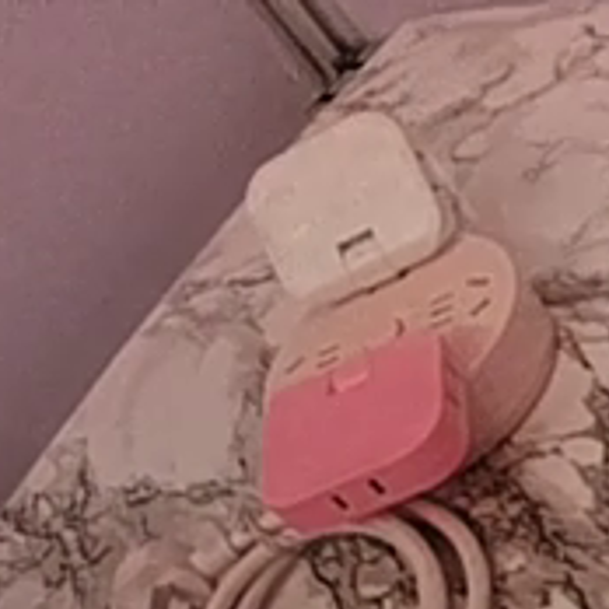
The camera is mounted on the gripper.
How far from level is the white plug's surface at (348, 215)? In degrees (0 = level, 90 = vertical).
55 deg
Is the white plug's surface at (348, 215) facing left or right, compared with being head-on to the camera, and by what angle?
22 deg left
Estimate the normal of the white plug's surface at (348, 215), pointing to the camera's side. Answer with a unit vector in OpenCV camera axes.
(-0.40, 0.13, -0.91)
